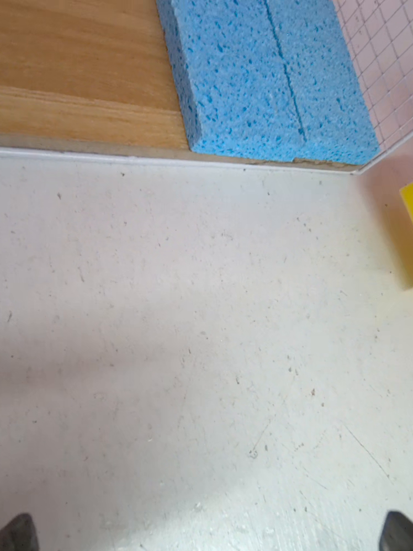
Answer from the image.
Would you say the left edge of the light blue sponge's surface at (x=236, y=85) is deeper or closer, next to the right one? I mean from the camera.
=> Closer
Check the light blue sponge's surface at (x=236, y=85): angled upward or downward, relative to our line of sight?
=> Upward
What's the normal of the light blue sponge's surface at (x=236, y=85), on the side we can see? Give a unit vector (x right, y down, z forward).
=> [0.47, -0.34, -0.81]
